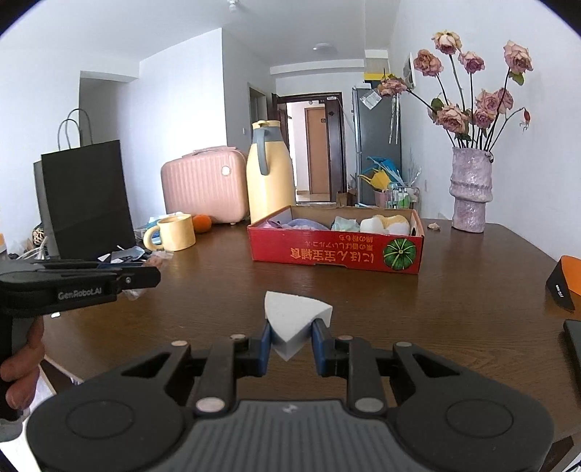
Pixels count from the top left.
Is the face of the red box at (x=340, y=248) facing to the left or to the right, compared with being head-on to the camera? left
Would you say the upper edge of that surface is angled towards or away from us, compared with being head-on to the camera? towards
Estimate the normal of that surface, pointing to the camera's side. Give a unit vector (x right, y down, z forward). [-0.35, 0.35, -0.87]
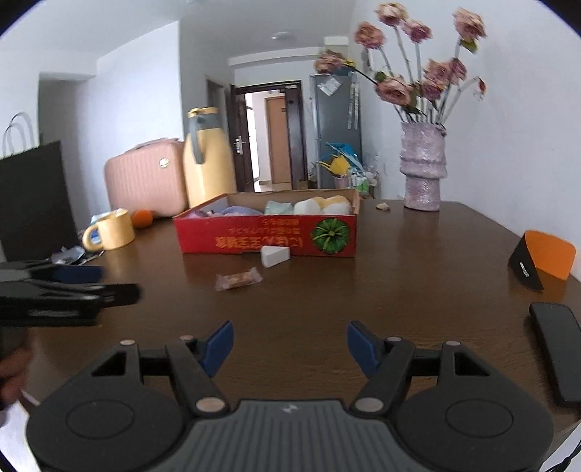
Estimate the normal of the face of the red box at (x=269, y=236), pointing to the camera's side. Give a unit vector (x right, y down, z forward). [-0.22, 0.39, -0.89]
